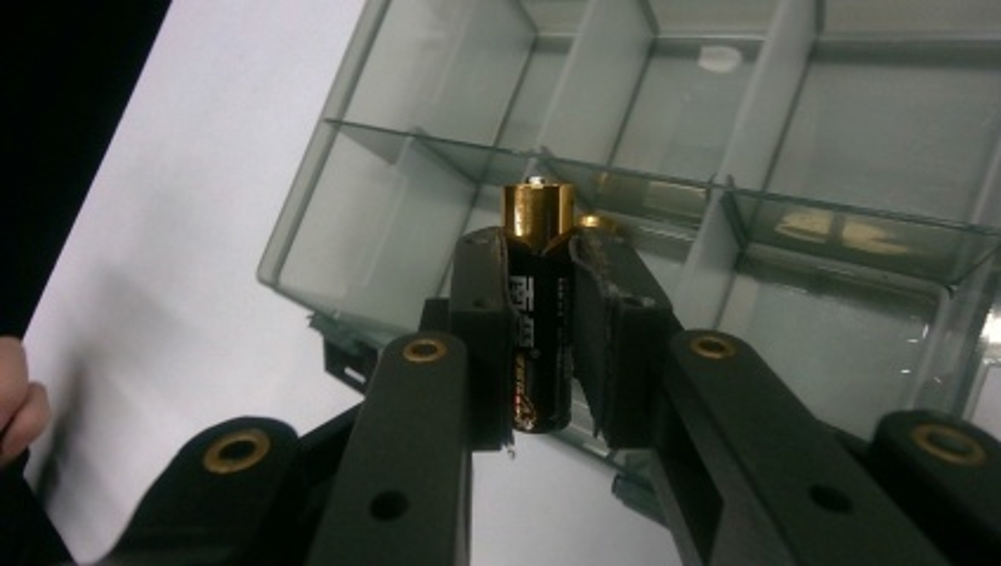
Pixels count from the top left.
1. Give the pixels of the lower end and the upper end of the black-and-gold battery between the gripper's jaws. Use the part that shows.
(545,432) and (539,177)
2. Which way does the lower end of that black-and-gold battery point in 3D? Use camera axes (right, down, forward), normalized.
x=0.03, y=0.99, z=0.11
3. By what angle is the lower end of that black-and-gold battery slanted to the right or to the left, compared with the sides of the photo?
Right by 1 degree.
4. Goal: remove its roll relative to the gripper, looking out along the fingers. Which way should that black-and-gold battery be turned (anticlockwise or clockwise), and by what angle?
Turn it clockwise by 2 degrees.
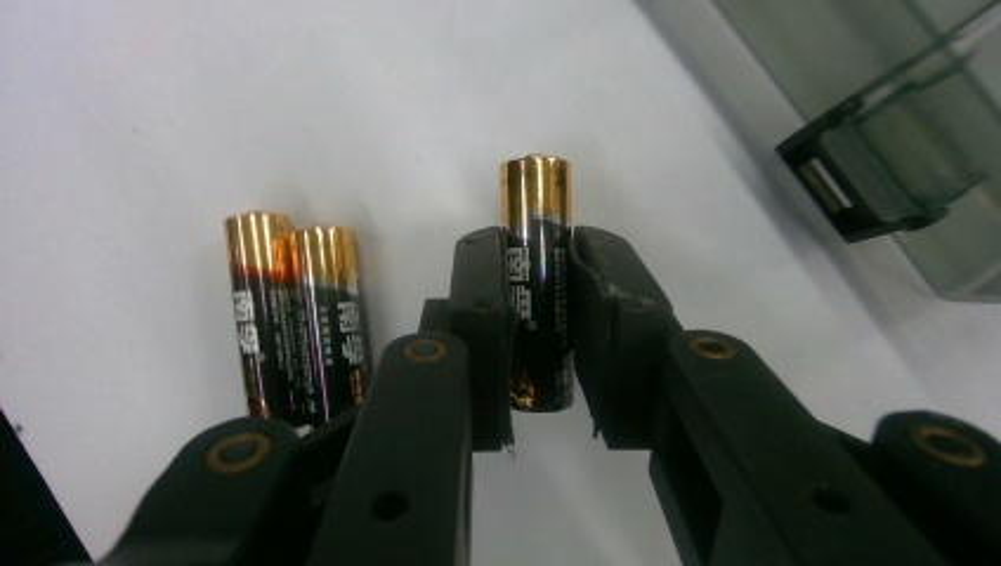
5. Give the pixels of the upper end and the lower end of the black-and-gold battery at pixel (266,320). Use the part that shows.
(256,213) and (277,427)
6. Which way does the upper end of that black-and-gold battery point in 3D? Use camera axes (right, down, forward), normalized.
x=-0.11, y=-0.99, z=0.03
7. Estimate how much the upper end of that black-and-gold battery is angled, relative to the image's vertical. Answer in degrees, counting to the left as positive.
6
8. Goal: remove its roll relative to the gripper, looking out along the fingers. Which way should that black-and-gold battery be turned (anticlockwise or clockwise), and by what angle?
Turn it clockwise by 7 degrees.
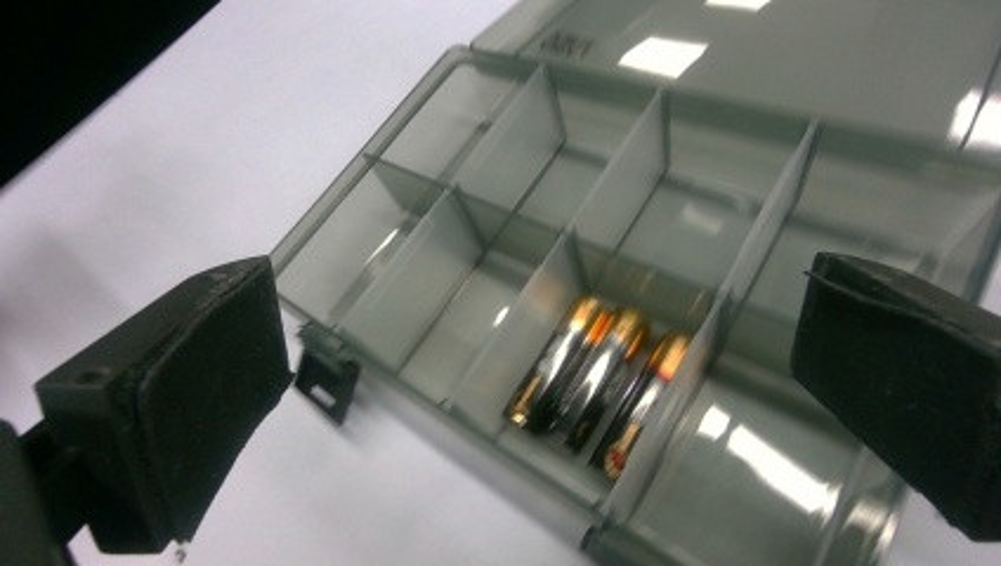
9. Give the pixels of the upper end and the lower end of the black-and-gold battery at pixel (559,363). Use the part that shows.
(599,300) and (518,426)
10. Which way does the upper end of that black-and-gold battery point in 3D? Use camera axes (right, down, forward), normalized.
x=0.56, y=-0.79, z=0.25
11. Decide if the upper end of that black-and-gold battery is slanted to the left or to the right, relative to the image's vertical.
Right.
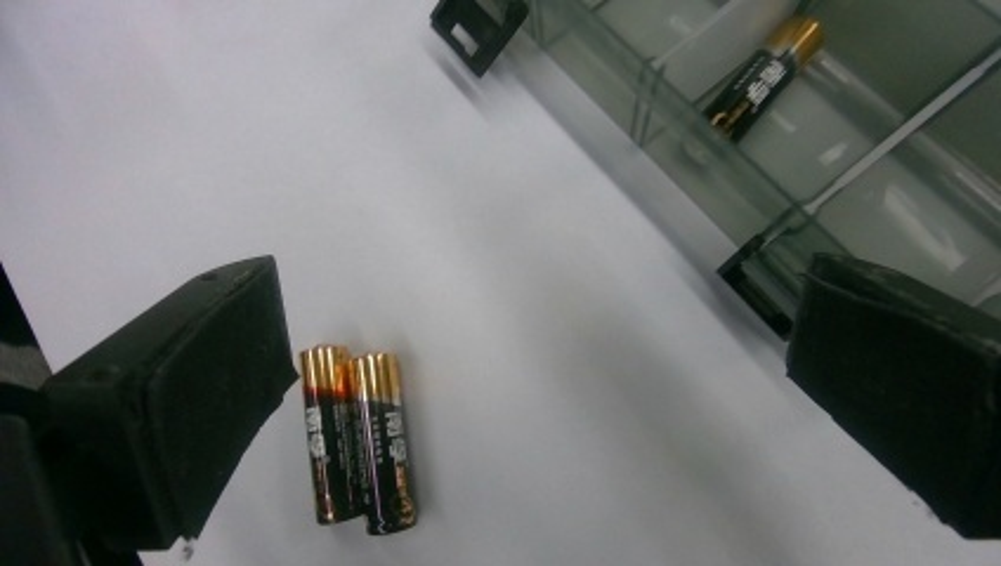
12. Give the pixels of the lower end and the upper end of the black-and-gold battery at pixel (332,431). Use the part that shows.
(338,521) and (326,346)
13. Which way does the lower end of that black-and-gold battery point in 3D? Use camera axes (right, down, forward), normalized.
x=0.14, y=0.97, z=-0.22
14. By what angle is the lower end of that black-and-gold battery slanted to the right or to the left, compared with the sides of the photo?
Right by 4 degrees.
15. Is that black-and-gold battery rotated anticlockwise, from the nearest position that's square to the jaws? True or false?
True.
